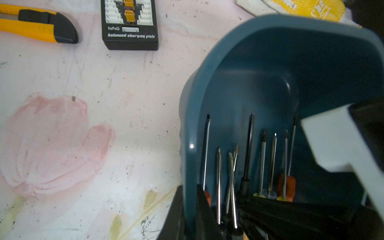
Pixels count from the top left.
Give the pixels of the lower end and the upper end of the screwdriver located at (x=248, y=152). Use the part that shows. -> (x=243, y=196) and (x=252, y=113)
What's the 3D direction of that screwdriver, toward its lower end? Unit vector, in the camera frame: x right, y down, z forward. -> (-0.12, 0.99, -0.01)
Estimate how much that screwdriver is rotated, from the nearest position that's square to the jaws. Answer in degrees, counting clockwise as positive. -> 8
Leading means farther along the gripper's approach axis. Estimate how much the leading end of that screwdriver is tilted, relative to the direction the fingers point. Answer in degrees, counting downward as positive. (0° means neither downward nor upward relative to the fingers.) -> -61
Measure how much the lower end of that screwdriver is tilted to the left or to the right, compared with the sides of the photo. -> 6° to the left
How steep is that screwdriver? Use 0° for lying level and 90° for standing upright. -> 9°
